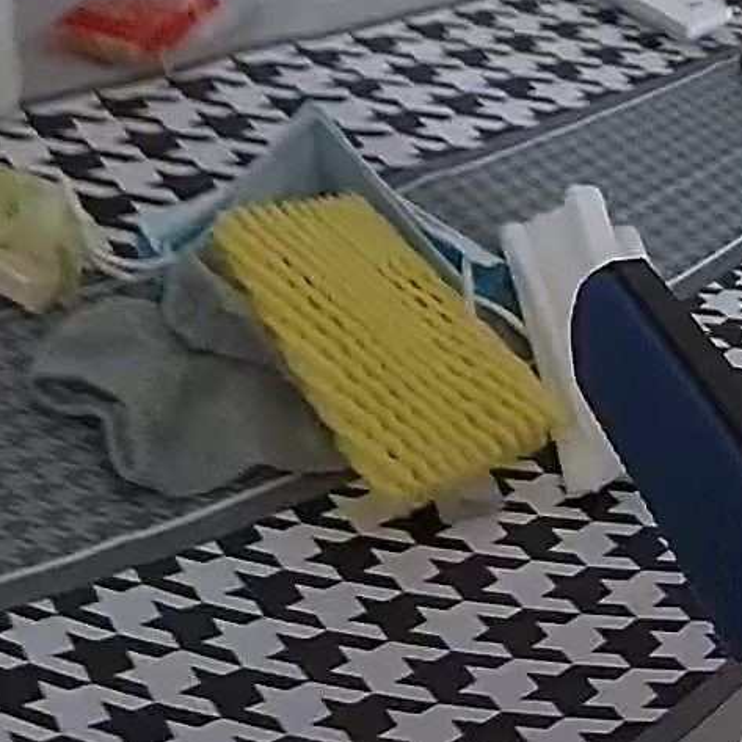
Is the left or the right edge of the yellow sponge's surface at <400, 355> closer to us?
left

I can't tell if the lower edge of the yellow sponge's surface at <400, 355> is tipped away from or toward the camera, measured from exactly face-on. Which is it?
toward

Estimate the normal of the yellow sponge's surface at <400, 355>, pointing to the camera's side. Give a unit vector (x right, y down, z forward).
(0.33, -0.62, -0.71)

